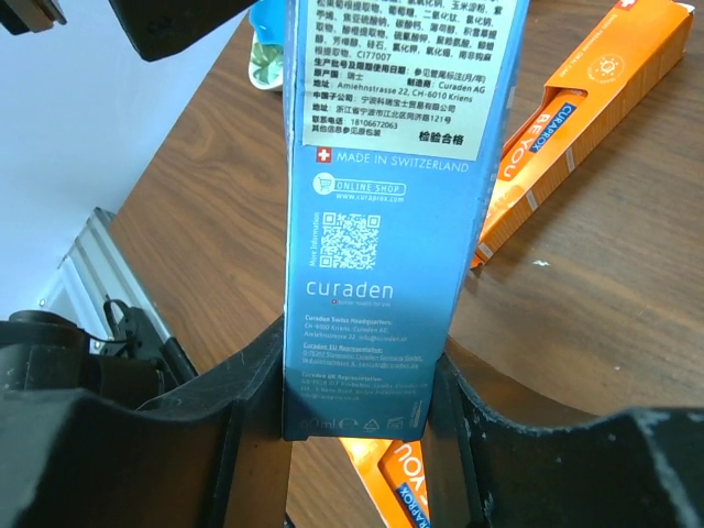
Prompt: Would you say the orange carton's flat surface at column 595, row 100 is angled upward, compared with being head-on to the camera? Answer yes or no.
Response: Yes

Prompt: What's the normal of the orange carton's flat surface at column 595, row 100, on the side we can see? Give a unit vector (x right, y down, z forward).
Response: x=-0.54, y=-0.25, z=-0.80

